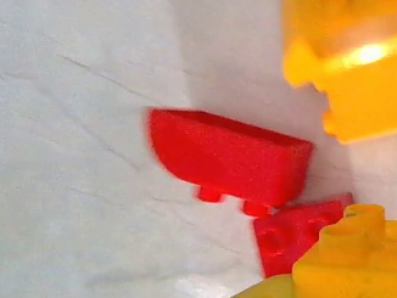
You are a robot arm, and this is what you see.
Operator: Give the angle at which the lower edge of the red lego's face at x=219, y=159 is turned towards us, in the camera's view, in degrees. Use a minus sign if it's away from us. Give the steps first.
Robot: Normal (right, down, forward): x=-0.48, y=0.05, z=-0.87
Result: -4
